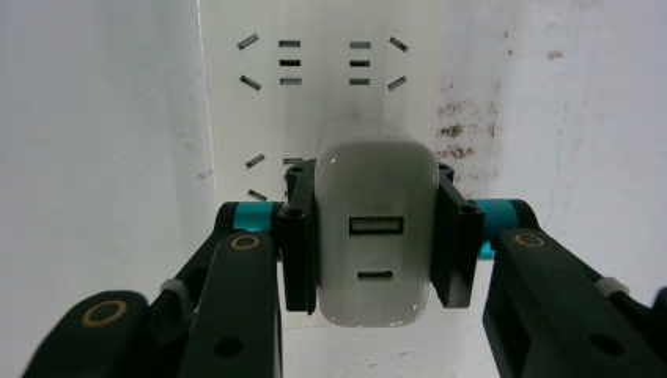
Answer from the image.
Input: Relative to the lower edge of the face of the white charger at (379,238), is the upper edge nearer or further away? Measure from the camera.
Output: nearer
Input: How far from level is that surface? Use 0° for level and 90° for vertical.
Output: 6°
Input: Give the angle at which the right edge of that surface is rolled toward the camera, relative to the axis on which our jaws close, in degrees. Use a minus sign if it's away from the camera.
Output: -2
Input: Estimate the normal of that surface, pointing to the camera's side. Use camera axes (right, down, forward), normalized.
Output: [0.03, 0.27, -0.96]
